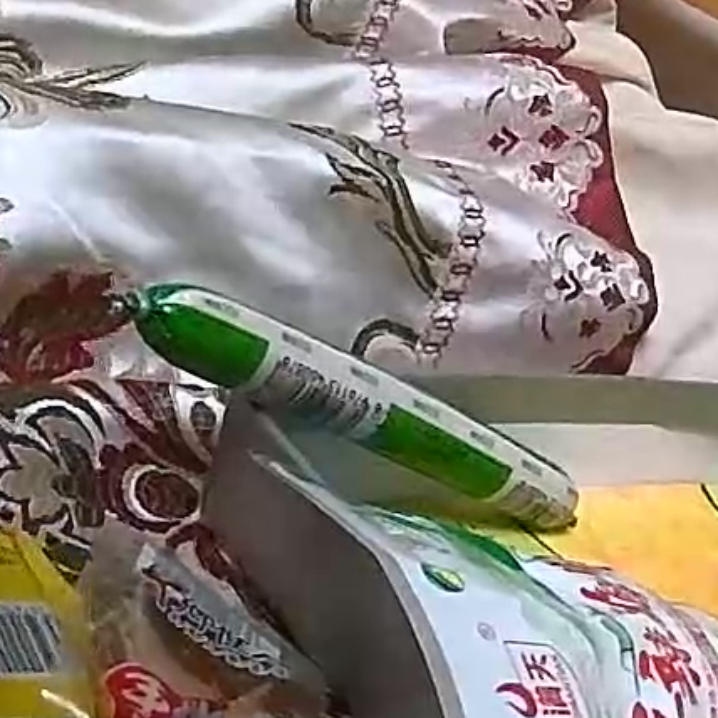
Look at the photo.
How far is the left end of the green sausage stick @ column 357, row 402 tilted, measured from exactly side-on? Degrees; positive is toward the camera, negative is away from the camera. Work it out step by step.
Ends: left column 131, row 300; right column 578, row 515
Axis, right to left (right, down, forward): [-0.69, -0.36, -0.63]
Result: 42

